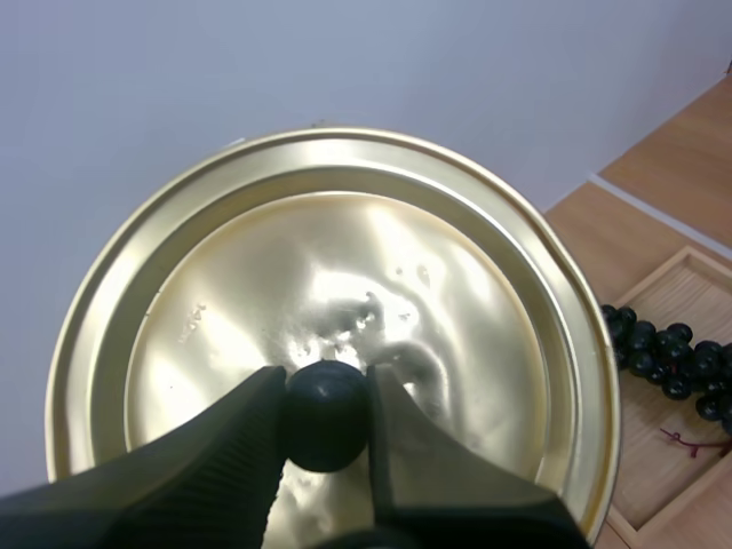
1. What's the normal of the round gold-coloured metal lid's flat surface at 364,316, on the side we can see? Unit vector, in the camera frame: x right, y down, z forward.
x=-0.04, y=-0.13, z=-0.99
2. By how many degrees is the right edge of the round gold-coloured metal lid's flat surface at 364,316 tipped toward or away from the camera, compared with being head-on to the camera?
3 deg toward.
